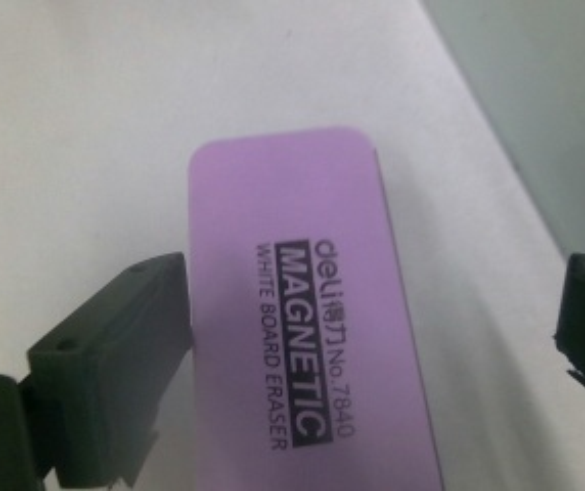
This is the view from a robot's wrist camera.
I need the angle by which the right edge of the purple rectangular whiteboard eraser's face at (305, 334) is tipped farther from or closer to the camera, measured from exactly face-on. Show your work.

Normal (right, down, forward): x=-0.13, y=-0.37, z=-0.92
Result: 6 deg closer

